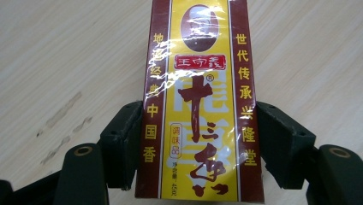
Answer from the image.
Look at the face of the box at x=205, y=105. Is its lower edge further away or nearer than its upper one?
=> nearer
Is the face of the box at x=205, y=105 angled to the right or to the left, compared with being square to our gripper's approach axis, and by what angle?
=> left by 3°
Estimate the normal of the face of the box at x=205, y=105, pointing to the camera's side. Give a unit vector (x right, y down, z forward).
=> x=-0.05, y=-0.29, z=-0.96
